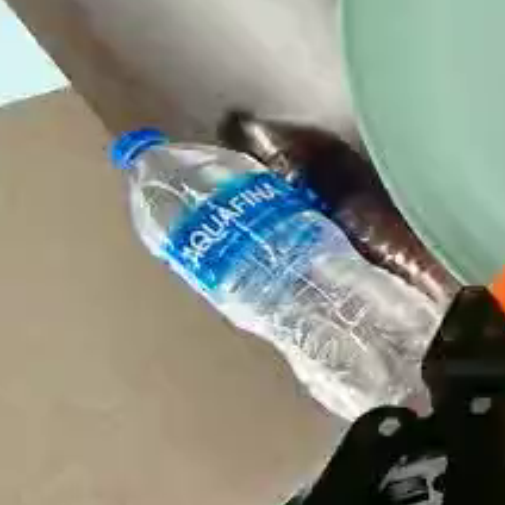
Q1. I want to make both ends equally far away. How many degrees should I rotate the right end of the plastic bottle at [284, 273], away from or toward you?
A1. turn it 21° away from me

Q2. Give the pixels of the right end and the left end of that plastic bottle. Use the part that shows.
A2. [422, 393] and [125, 134]

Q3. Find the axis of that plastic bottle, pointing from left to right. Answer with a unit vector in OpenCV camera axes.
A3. x=0.65, y=0.66, z=-0.38

